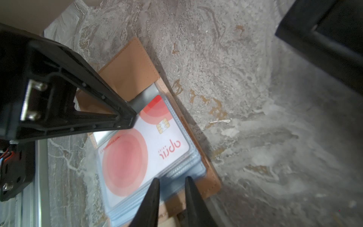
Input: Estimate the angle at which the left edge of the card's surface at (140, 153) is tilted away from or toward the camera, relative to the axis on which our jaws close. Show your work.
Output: Normal (right, down, forward): x=-0.36, y=-0.25, z=-0.90
Line between the fingertips: x=1.00, y=0.00, z=0.08
Result: Away from the camera by 25°.
